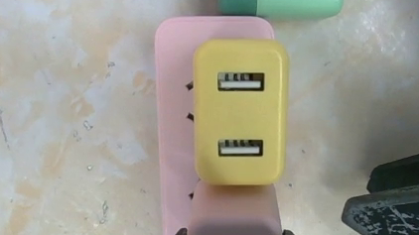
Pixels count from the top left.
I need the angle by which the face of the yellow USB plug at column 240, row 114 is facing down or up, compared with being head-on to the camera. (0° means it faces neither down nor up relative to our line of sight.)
down by 7°
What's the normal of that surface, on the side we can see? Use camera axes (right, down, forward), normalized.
x=-0.03, y=0.12, z=-0.99
